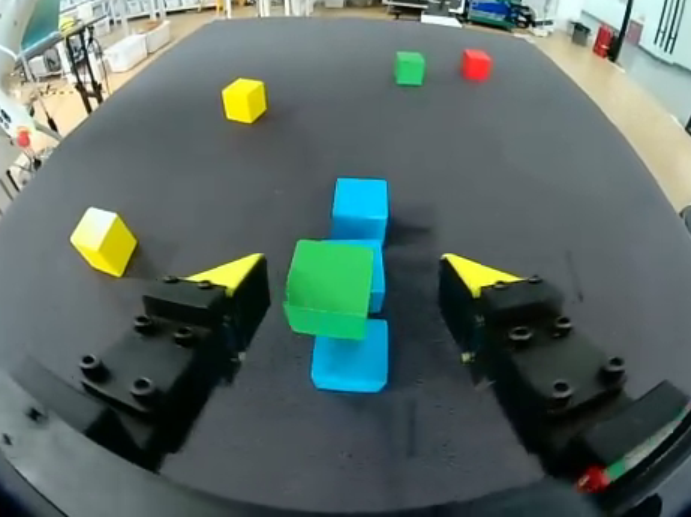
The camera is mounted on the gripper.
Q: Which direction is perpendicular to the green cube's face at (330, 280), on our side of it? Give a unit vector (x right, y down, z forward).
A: x=0.01, y=-0.56, z=-0.83
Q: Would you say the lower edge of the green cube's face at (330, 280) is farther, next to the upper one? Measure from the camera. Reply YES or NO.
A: NO
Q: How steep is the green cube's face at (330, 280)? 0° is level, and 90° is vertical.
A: 2°
